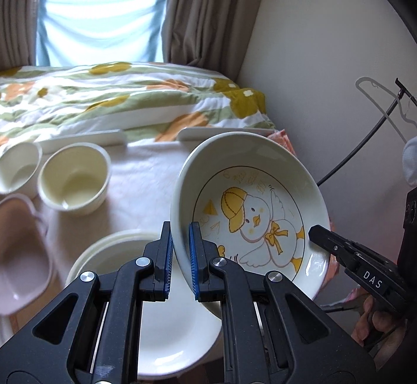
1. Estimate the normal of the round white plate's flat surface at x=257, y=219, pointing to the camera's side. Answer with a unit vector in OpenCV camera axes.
x=0.36, y=-0.32, z=-0.88
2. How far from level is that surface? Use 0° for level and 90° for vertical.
15 degrees
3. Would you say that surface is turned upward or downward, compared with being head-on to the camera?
up
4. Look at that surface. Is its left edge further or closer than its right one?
closer
